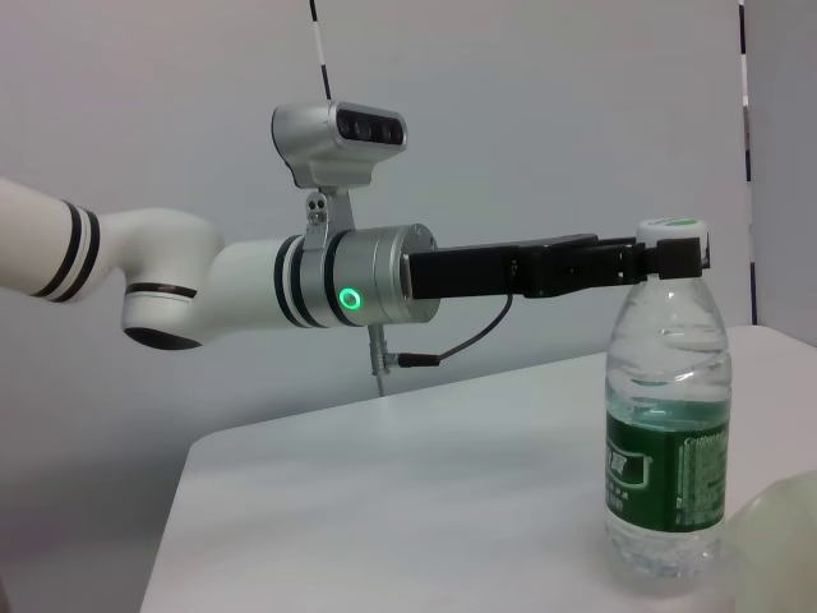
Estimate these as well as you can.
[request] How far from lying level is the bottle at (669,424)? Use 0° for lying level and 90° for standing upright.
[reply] 80°
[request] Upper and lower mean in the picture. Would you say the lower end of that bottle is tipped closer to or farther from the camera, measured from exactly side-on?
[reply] farther from the camera
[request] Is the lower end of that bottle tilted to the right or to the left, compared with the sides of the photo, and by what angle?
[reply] to the left by 3°
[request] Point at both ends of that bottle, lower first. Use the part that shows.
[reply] (662,580) and (676,275)
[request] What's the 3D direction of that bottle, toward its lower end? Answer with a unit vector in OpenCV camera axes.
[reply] [0.01, 0.99, 0.16]
